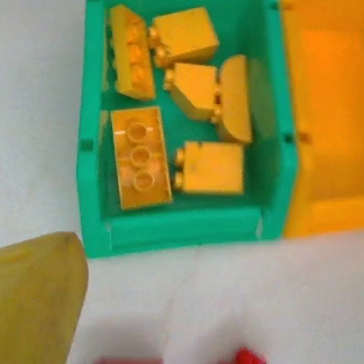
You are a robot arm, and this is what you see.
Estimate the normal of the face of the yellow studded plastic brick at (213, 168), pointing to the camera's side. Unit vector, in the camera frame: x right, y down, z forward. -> x=0.13, y=-0.12, z=-0.98
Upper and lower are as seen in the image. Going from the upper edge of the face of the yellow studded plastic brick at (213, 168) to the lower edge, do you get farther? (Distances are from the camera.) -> nope
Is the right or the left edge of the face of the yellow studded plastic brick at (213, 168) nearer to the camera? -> the left edge
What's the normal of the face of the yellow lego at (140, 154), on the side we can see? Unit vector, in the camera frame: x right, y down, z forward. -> x=0.08, y=-0.14, z=-0.99
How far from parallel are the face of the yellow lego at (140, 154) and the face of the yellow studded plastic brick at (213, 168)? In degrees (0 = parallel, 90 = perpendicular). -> 3 deg
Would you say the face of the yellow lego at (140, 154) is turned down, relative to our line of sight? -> nope
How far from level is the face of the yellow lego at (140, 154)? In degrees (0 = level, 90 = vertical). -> 2 deg
